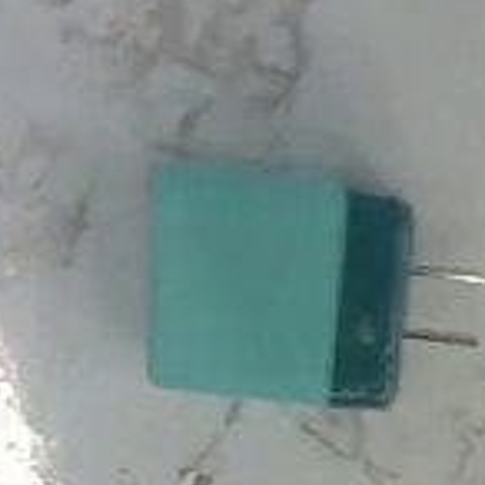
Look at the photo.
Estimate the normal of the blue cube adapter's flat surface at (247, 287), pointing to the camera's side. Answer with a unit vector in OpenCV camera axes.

x=-0.07, y=0.11, z=-0.99

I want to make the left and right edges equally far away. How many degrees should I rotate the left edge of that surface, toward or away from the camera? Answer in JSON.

{"turn": "toward", "degrees": 4}

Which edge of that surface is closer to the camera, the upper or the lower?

upper

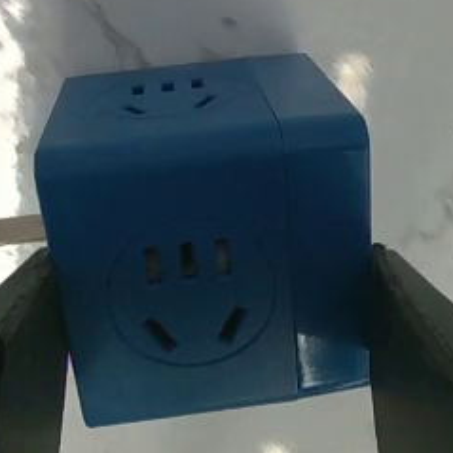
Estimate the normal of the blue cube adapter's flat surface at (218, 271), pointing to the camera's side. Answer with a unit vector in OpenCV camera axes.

x=0.10, y=0.40, z=-0.91

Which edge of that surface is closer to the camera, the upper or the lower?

upper

